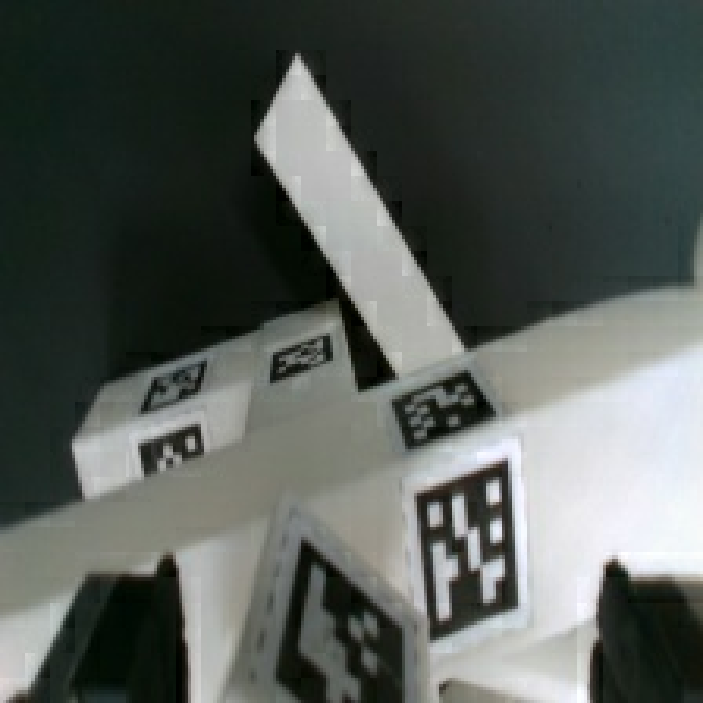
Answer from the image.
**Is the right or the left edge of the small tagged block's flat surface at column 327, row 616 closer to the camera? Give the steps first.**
Normal (right, down, forward): x=0.44, y=-0.81, z=-0.38
Result: left

